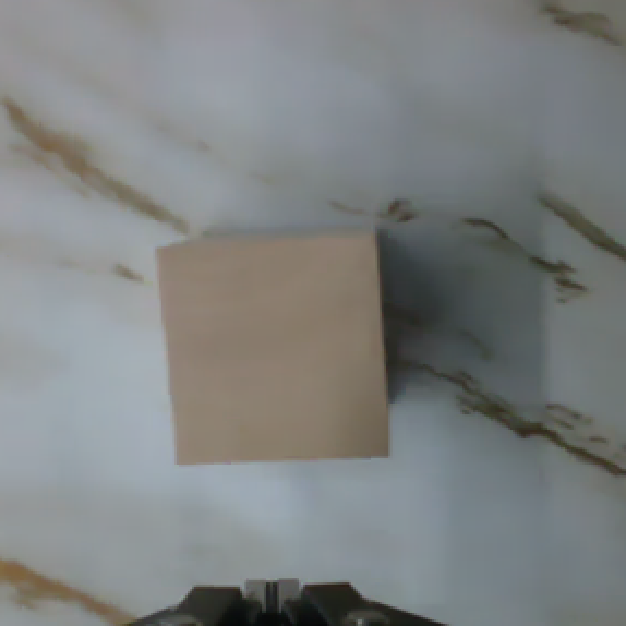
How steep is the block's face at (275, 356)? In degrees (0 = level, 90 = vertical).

1°

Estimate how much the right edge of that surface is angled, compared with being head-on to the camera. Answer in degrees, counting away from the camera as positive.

-6

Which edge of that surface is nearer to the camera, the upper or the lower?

upper

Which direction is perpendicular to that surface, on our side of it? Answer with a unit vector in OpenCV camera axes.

[-0.06, 0.15, -0.99]

